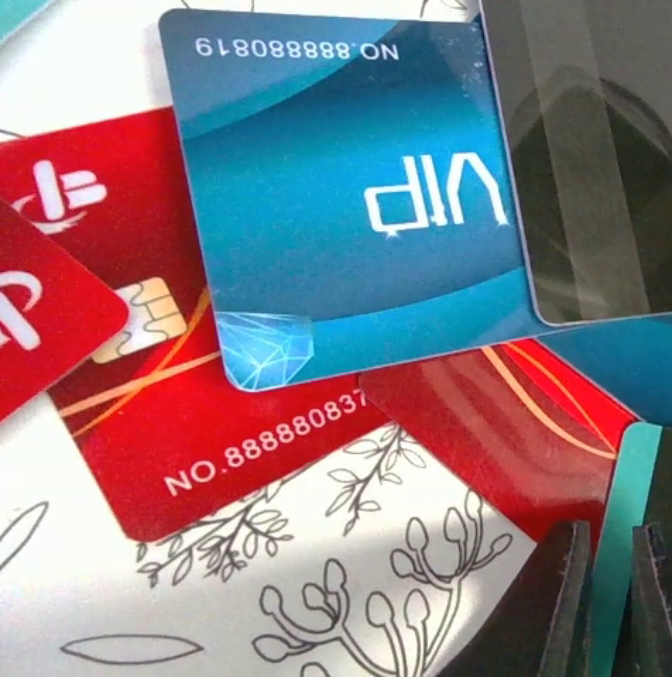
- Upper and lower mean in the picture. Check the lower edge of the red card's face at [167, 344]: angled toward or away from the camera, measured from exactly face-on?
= toward
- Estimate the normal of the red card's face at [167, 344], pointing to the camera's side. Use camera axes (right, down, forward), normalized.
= (0.02, -0.16, -0.99)
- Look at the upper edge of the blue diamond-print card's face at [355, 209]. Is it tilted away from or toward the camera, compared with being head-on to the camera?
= away
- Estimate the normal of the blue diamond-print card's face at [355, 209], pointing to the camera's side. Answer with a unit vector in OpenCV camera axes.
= (0.03, -0.19, -0.98)
